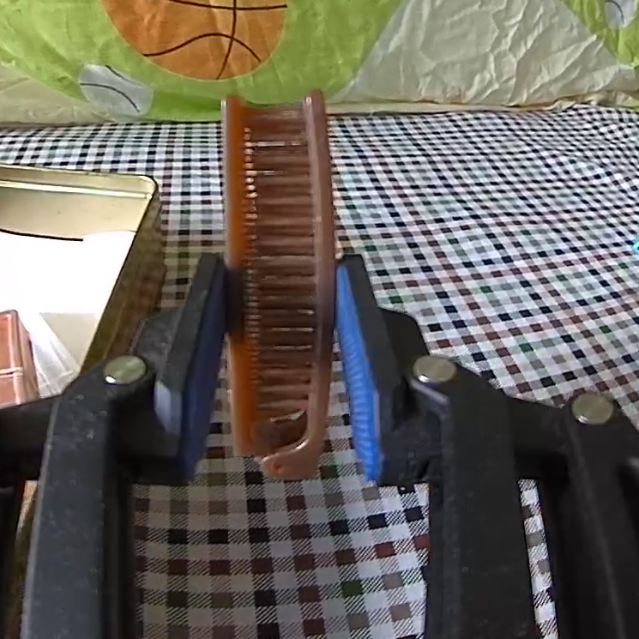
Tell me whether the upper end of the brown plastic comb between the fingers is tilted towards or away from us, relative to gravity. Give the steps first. Ends: upper x=272, y=92; lower x=282, y=478
Axis, lower to upper (right, down, forward): (-0.02, -0.97, -0.26)
Up: (0.09, -0.73, -0.68)
Result: Away from us
